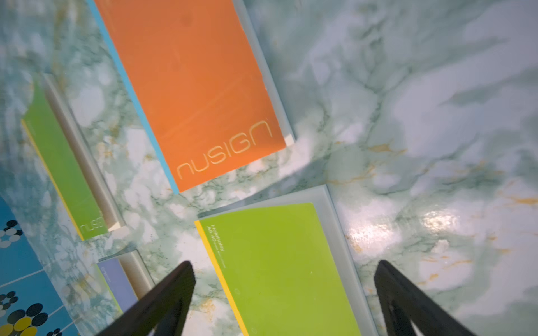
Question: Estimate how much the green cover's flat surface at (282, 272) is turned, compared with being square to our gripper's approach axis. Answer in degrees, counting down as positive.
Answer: -11

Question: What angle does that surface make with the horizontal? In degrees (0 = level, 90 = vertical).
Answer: 0°.

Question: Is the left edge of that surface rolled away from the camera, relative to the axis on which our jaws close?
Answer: Yep.

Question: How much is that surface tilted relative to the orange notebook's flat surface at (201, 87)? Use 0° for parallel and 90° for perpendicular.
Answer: 1°.

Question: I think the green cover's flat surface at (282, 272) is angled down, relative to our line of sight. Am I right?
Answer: Yep.

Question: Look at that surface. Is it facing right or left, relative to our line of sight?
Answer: Left.

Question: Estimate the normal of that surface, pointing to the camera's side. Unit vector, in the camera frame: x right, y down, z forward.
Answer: [-0.40, 0.26, -0.88]

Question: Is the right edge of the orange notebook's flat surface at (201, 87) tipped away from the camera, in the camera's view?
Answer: Nope.

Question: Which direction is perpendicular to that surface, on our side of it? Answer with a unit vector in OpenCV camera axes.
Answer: [-0.41, 0.28, -0.87]

